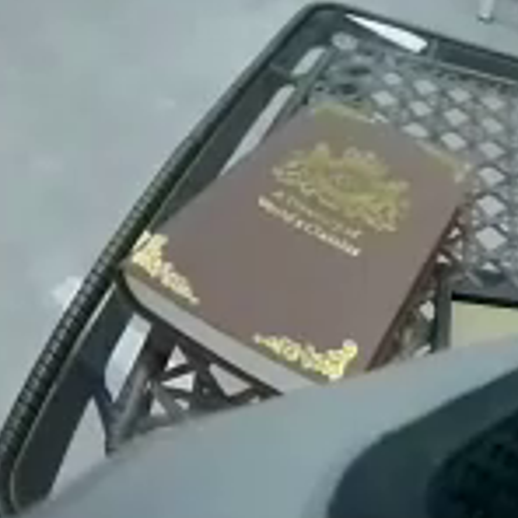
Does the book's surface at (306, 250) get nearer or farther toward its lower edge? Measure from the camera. Nearer.
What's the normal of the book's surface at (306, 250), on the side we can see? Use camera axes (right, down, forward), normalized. [-0.03, -0.61, -0.79]
